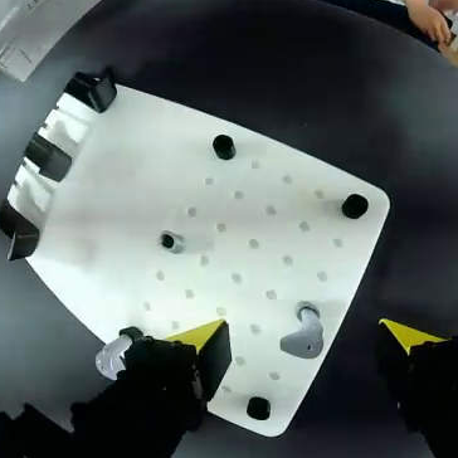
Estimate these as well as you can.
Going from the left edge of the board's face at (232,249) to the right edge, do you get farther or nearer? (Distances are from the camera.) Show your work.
Normal (right, down, forward): (-0.19, -0.19, -0.96)
Result: nearer
